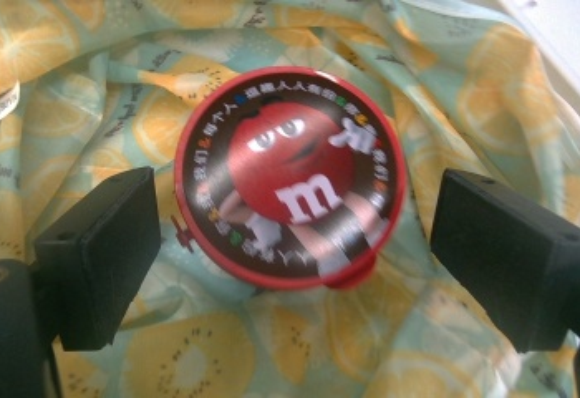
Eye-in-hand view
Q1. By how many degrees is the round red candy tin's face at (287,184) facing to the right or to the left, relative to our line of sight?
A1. 4 deg right

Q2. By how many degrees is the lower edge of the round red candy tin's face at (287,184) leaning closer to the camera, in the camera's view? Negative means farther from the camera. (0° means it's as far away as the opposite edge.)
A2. 15

